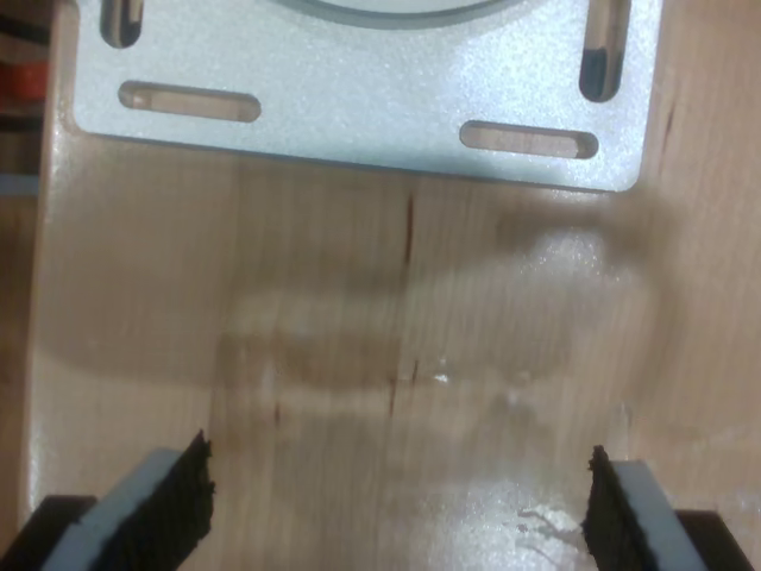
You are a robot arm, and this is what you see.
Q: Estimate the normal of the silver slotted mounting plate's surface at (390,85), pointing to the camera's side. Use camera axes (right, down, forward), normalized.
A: [-0.01, 0.12, -0.99]
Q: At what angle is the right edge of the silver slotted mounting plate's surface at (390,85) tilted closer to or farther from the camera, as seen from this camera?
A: 0 degrees
